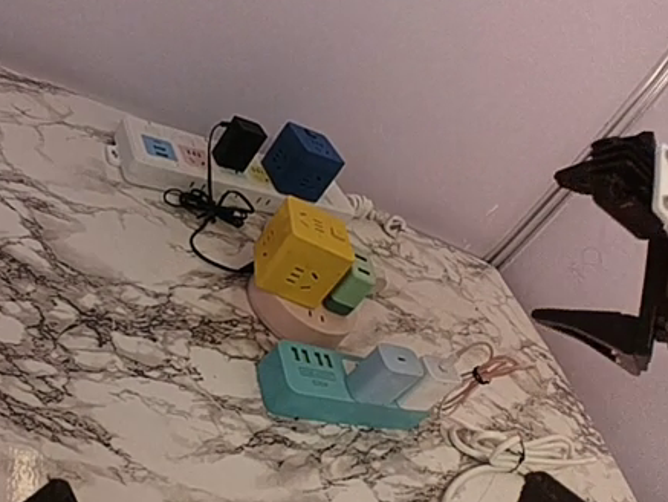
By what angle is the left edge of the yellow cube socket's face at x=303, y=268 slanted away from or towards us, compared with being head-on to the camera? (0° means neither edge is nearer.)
7 degrees towards us
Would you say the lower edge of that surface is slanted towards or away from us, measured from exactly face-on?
Away from us
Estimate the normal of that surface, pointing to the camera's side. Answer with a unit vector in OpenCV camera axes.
(0.14, 0.60, -0.79)
